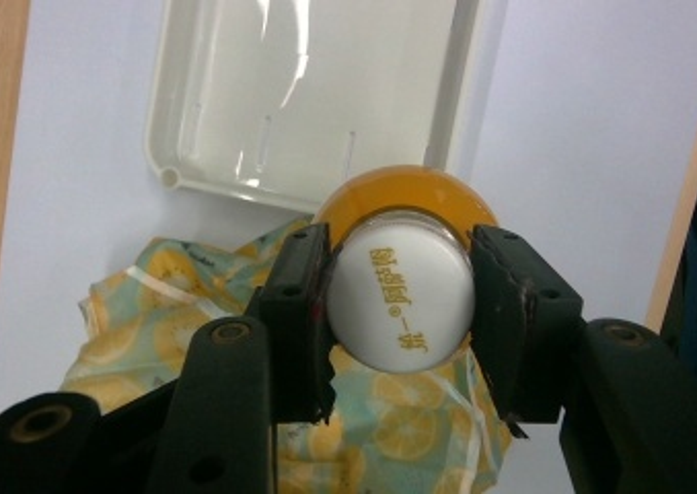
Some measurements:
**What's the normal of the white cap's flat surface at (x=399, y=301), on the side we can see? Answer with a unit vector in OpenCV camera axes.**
(-0.09, 0.19, -0.98)

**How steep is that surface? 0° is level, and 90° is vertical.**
6 degrees.

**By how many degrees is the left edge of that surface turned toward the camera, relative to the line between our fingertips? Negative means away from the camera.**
-4

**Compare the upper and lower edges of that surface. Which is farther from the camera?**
Lower.

